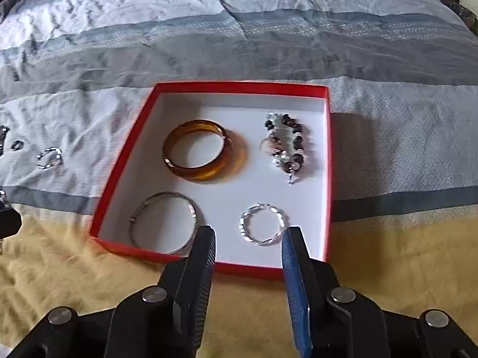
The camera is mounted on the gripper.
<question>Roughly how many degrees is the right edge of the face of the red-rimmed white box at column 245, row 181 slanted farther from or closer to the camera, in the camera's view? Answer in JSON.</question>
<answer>{"direction": "closer", "degrees": 7}</answer>
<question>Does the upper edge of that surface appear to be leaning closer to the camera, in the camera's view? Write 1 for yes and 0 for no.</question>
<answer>0</answer>
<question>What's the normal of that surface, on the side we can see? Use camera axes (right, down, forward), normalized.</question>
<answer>(-0.11, -0.53, -0.84)</answer>
